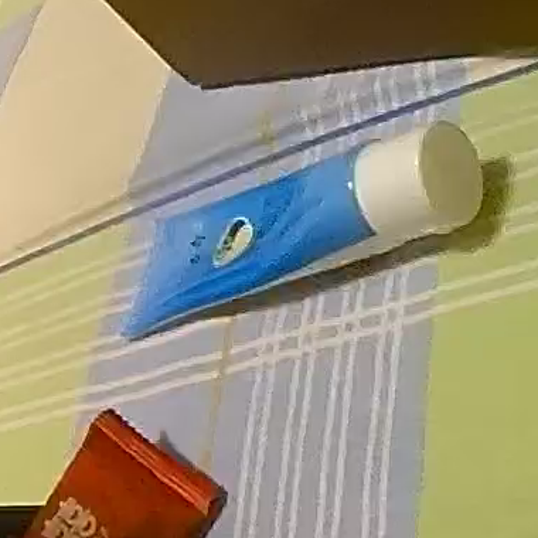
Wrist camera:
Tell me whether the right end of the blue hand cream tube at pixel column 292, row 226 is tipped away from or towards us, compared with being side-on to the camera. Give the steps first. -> Ends: right column 478, row 160; left column 110, row 298
Axis, left to right (right, down, forward): (0.58, -0.19, -0.79)
Result: towards
